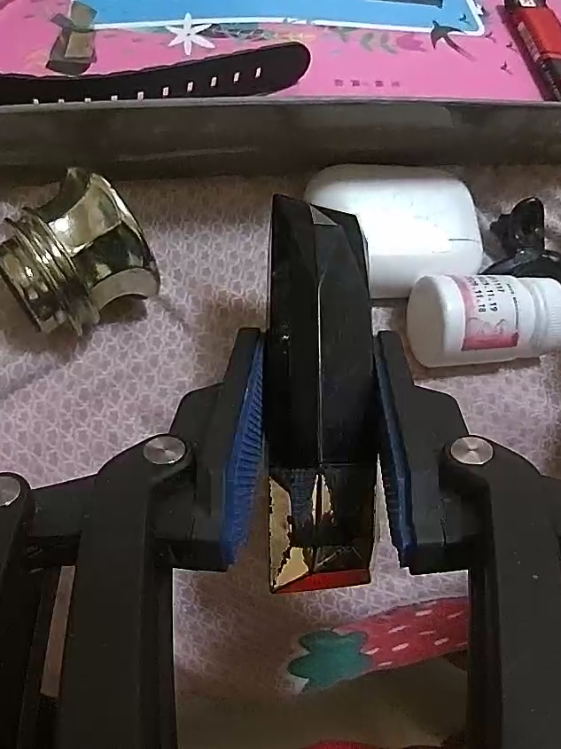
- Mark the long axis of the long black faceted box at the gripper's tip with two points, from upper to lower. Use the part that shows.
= x=313, y=194 and x=331, y=591
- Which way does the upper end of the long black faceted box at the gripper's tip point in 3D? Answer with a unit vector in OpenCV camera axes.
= (-0.03, -1.00, 0.03)
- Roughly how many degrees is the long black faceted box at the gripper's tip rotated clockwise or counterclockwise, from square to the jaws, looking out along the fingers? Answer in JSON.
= {"direction": "CCW", "degrees": 3}
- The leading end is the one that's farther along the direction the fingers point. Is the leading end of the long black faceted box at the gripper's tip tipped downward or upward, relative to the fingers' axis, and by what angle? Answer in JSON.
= {"direction": "up", "degrees": 55}
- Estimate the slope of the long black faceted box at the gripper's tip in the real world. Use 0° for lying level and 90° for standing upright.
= 7 deg
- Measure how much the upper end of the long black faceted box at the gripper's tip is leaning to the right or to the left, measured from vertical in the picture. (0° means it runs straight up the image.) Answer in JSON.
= {"direction": "left", "degrees": 3}
